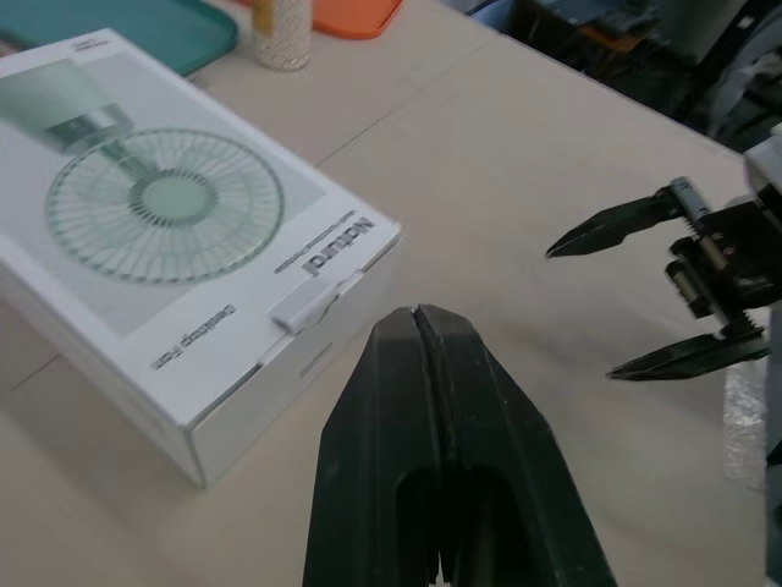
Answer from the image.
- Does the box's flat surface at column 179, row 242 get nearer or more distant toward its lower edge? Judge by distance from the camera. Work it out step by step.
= Normal (right, down, forward): x=0.21, y=-0.56, z=-0.80
Result: Nearer.
